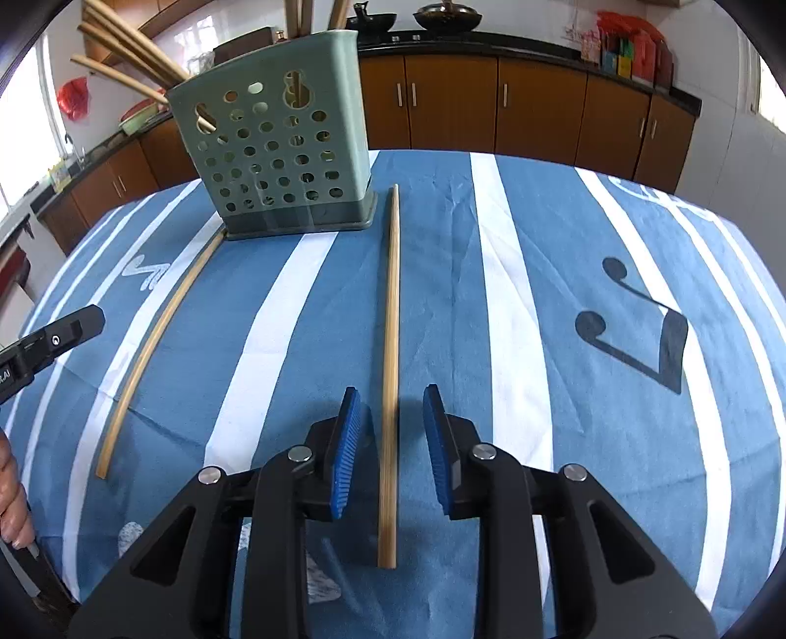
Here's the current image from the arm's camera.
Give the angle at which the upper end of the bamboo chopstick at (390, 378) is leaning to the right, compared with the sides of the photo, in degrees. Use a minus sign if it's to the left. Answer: 1
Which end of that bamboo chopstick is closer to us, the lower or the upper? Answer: The lower end.
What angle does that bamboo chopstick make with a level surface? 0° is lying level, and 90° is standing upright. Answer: 0°.
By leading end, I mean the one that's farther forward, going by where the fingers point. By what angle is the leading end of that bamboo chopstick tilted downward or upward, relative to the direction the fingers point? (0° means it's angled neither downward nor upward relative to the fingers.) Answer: Upward by 37°.
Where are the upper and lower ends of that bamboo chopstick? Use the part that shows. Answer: (395, 184) and (386, 568)
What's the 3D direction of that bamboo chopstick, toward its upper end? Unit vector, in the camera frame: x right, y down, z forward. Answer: x=0.02, y=-0.79, z=0.61
